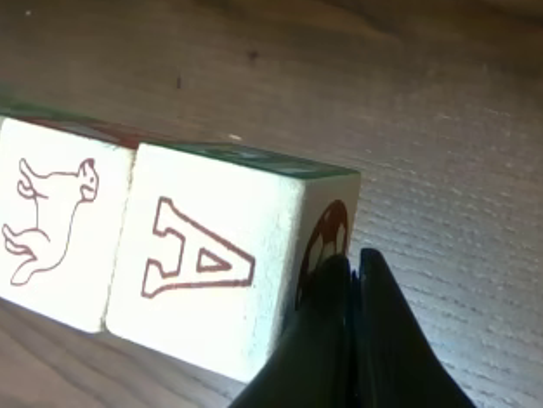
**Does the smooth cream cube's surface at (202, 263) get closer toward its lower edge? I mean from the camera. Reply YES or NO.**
NO

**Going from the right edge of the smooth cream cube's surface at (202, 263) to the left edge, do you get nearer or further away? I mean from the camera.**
further away

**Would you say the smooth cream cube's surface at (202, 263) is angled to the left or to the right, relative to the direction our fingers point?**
left

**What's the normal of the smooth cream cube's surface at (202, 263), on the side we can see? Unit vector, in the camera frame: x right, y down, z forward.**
[-0.42, 0.08, -0.91]

